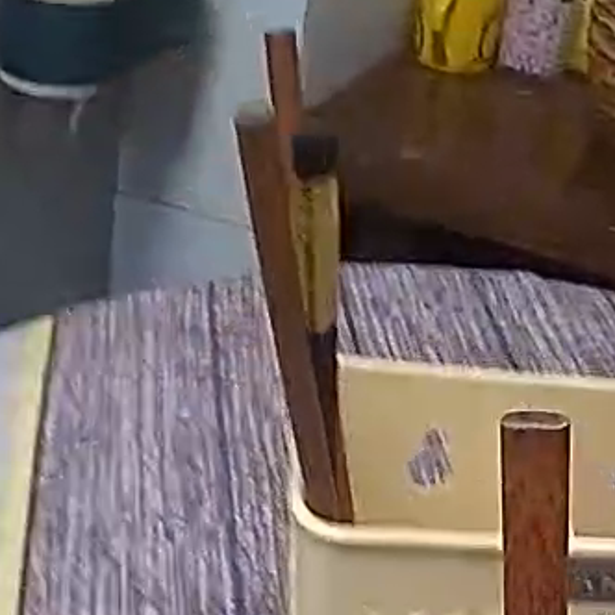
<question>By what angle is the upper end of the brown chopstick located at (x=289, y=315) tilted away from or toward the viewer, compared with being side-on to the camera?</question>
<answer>Toward by 33 deg.</answer>
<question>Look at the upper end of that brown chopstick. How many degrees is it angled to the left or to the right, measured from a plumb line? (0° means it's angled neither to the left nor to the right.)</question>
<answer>Left by 15 deg.</answer>
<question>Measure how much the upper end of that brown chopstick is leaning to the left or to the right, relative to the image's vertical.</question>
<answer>Left by 11 deg.</answer>
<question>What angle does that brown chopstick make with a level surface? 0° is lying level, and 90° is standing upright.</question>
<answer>75 deg.</answer>
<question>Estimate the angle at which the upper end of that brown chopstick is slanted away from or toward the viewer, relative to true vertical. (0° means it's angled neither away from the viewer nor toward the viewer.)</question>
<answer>Toward by 4 deg.</answer>
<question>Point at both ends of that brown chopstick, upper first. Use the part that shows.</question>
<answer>(x=252, y=105) and (x=331, y=525)</answer>
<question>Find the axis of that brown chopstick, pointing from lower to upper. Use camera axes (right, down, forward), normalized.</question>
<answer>x=-0.15, y=-0.84, z=-0.52</answer>
